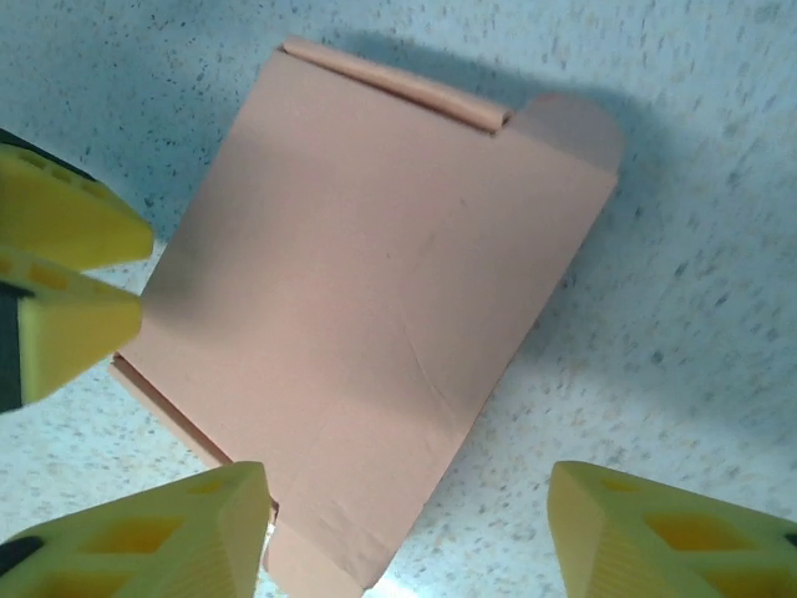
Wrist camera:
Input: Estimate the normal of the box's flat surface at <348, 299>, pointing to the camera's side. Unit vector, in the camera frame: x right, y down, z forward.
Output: [-0.38, -0.14, -0.92]
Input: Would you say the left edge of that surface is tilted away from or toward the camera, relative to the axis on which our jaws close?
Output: away from the camera
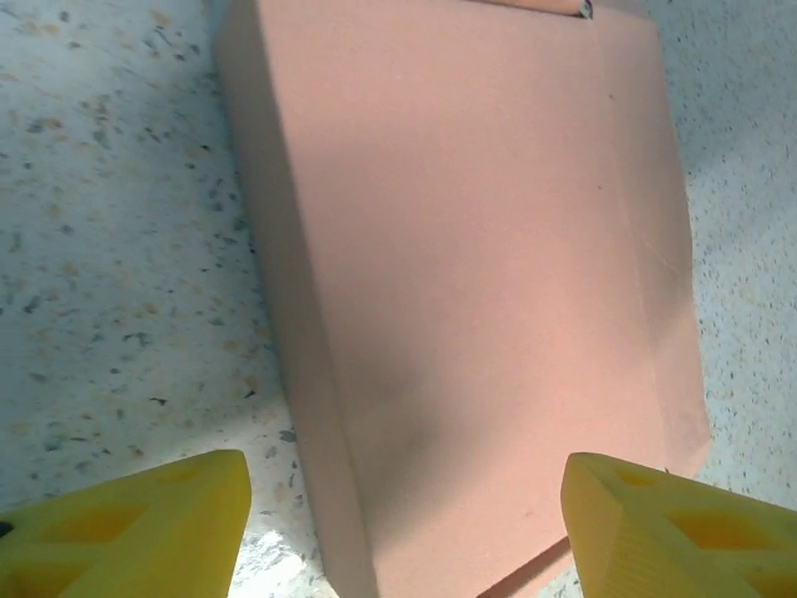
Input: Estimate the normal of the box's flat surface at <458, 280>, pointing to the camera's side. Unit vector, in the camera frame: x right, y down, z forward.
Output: [0.52, -0.02, -0.85]
